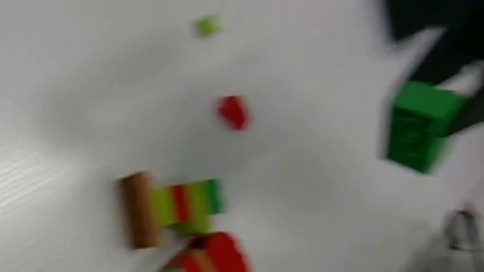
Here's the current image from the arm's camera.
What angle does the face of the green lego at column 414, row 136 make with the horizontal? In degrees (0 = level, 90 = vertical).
82 degrees.
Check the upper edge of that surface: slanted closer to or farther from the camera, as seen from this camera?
Closer.
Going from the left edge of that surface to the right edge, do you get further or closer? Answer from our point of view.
Closer.
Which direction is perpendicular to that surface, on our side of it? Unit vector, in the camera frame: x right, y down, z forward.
x=-0.56, y=0.58, z=-0.58
